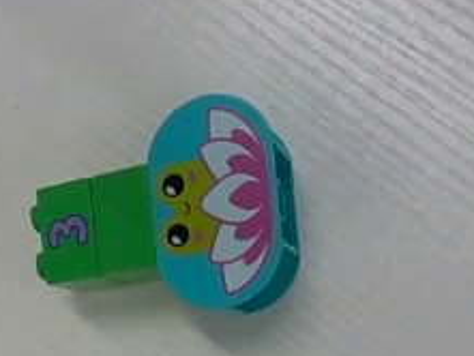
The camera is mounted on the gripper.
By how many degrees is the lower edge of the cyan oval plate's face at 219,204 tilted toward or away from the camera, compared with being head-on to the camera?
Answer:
toward the camera by 10°
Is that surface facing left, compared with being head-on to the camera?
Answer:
yes
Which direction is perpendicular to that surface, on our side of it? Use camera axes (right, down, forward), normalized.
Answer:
(-0.23, -0.20, -0.95)
